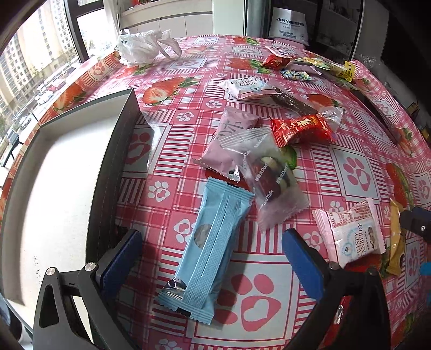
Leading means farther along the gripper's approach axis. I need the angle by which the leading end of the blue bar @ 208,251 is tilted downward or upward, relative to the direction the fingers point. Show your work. Ends: upper 233,184; lower 181,316
Axis, lower to upper (right, down, forward): [0.34, -0.81, 0.48]
Fingers: [-0.03, -0.21, 0.98]
Result: up by 48 degrees
